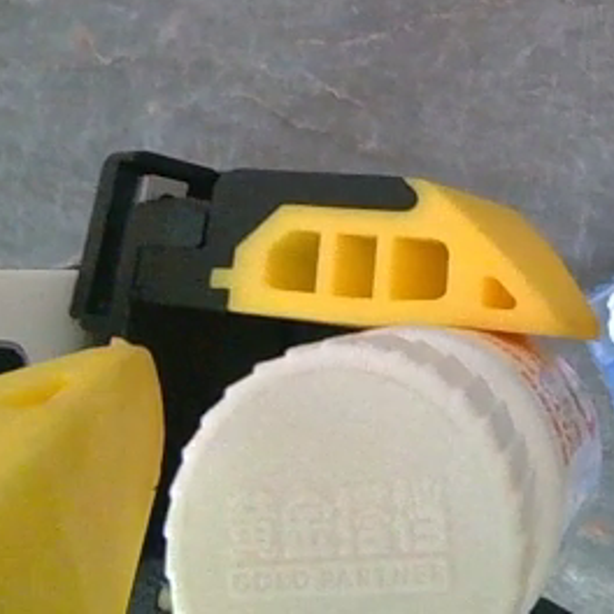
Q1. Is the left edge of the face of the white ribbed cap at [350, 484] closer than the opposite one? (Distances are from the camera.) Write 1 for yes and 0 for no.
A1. 0

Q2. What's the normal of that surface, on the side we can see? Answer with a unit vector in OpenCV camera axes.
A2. x=-0.26, y=0.03, z=-0.96

